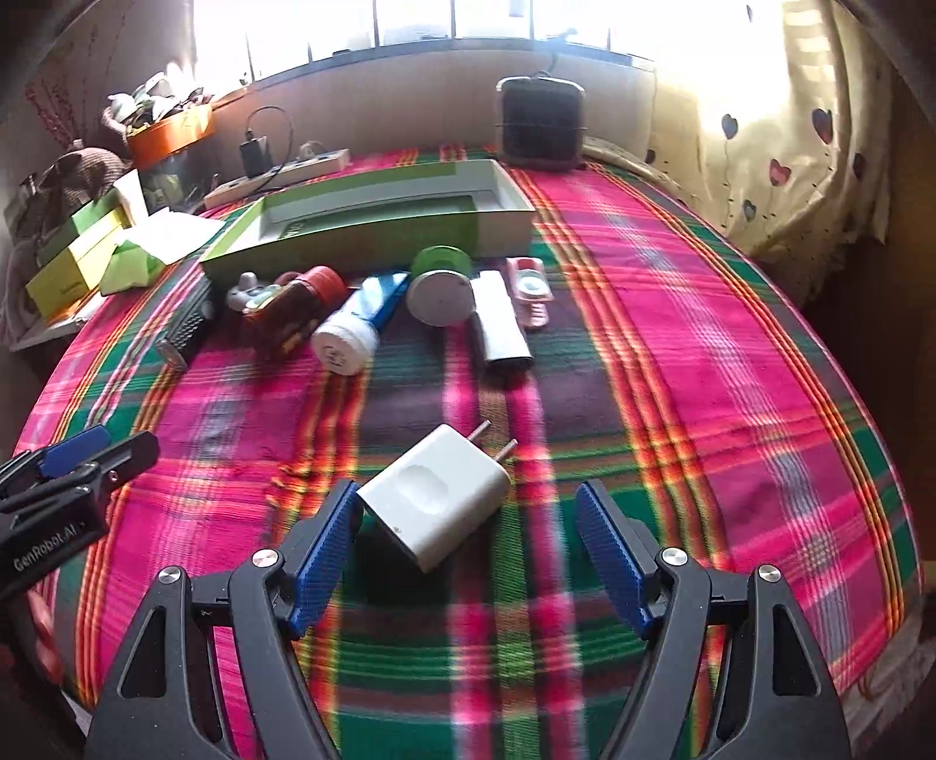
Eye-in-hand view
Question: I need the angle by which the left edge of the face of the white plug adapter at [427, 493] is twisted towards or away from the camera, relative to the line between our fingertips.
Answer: 2° towards

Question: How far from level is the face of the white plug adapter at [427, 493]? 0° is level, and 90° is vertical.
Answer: 4°

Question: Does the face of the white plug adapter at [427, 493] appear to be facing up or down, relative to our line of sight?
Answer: up

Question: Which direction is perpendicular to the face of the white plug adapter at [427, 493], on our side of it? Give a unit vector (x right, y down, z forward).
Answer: x=0.04, y=-0.66, z=-0.75

